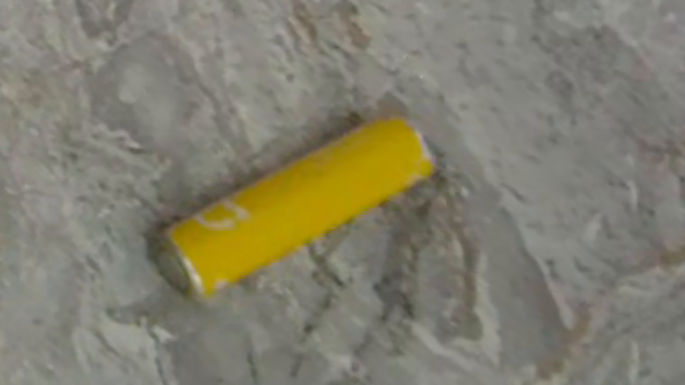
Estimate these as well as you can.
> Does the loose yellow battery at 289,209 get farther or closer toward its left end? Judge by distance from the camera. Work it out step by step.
Ends: left 166,276; right 422,137
Axis, right to left (right, down, forward): (-0.74, 0.47, -0.49)
Result: Closer
